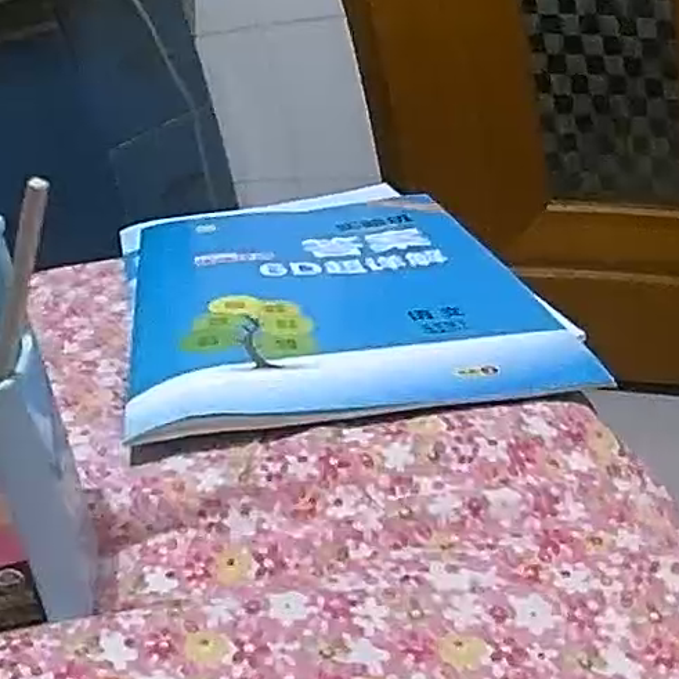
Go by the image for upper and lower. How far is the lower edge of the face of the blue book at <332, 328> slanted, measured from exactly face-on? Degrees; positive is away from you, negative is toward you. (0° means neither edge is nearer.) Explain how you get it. Normal (right, down, forward): x=-0.05, y=-0.92, z=-0.40
Result: -67
